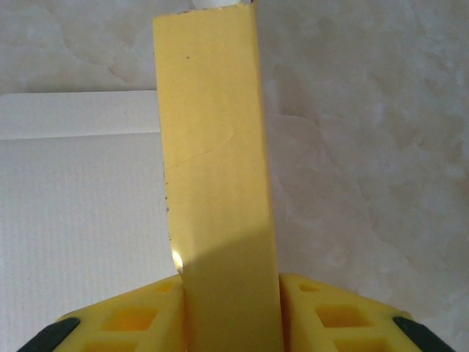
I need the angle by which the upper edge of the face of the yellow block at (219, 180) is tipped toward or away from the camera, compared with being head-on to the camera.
Toward by 2°
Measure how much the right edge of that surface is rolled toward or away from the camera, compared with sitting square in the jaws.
Away by 1°
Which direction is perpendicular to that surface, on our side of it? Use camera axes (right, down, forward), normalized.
[0.02, 0.01, -1.00]
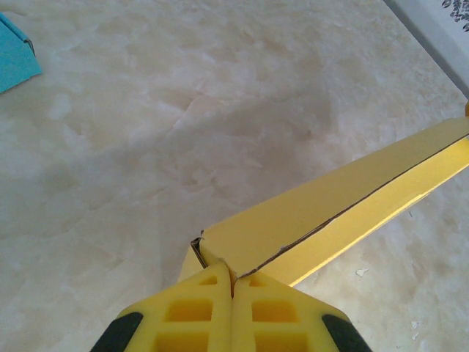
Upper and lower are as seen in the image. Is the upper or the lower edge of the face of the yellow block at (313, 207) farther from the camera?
Upper
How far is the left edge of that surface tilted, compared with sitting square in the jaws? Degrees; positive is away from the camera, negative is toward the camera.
4
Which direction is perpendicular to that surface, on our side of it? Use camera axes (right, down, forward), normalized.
[-0.06, -0.90, -0.43]
